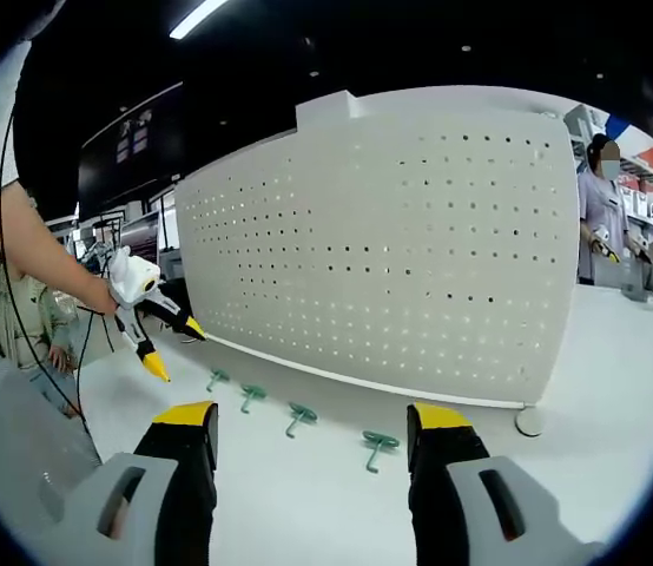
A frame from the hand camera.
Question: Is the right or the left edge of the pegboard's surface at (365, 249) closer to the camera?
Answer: right

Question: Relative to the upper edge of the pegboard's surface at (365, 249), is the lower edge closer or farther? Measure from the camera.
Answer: farther

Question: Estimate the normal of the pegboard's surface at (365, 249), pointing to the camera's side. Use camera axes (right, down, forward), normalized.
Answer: (-0.47, 0.26, -0.84)

